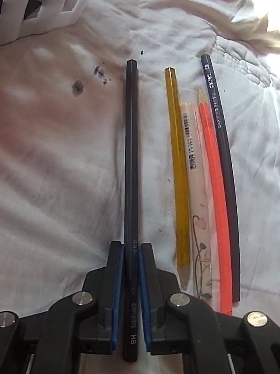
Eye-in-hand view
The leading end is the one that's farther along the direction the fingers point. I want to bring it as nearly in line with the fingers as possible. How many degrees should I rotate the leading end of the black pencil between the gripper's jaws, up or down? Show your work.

Ends: upper [131, 59]; lower [130, 362]
Axis, lower to upper (right, down, forward): x=-0.01, y=-0.95, z=0.31
Fingers: x=-0.05, y=-0.28, z=0.96
Result: turn it down by 56°

